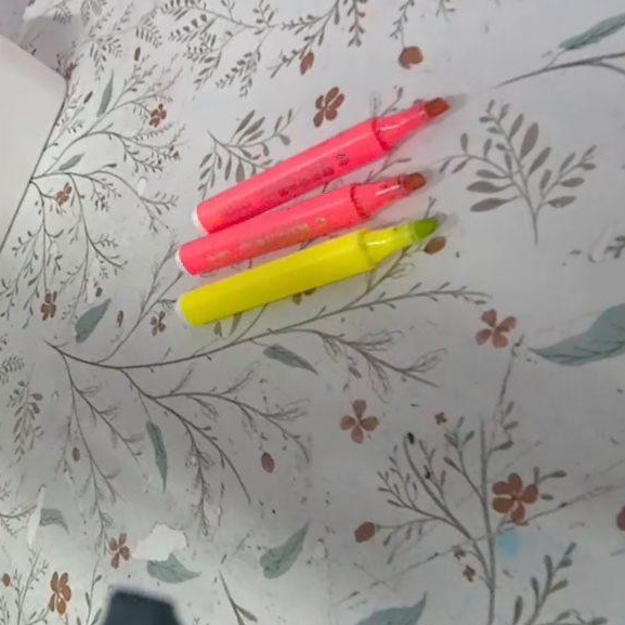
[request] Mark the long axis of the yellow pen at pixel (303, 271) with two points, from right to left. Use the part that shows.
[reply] (436, 225) and (181, 314)
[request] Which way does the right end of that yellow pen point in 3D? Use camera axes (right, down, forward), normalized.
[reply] (0.81, -0.23, -0.53)
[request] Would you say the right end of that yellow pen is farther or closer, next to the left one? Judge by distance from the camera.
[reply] closer
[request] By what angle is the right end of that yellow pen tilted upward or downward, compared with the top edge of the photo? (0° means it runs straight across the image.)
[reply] 19° up
